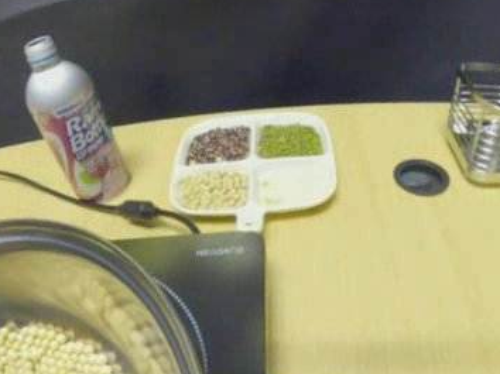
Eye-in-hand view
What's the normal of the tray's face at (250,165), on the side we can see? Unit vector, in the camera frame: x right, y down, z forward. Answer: (-0.17, -0.73, -0.67)
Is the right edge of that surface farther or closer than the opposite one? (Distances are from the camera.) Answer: closer
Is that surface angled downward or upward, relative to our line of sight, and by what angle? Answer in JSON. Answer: {"direction": "up", "degrees": 50}
